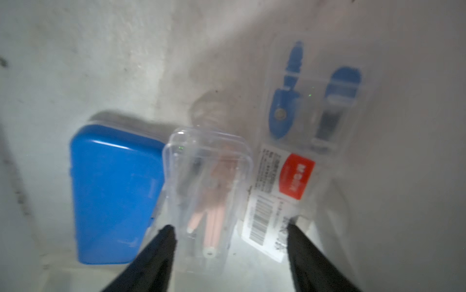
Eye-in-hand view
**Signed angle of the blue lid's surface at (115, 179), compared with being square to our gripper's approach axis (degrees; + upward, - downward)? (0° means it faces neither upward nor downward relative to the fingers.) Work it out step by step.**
Normal (right, down, forward): (0.14, 0.59, -0.80)
Fingers: (0.00, -0.46, 0.89)
Result: -9

